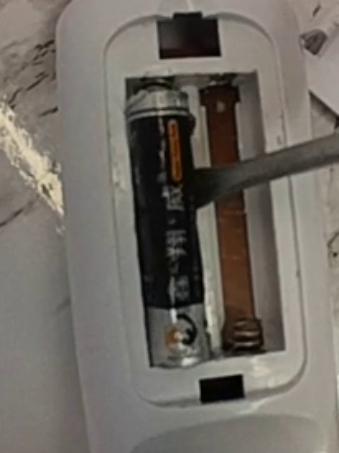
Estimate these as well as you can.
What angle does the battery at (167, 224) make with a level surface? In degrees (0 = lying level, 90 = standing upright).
1°.
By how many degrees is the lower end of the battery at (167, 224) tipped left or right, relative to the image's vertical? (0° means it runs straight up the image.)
4° right.
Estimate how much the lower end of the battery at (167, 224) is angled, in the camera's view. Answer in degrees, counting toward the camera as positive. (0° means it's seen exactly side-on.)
5
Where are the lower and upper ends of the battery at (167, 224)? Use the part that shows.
(179, 367) and (157, 81)
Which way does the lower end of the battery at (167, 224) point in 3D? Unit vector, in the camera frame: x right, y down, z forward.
x=0.08, y=0.99, z=-0.07
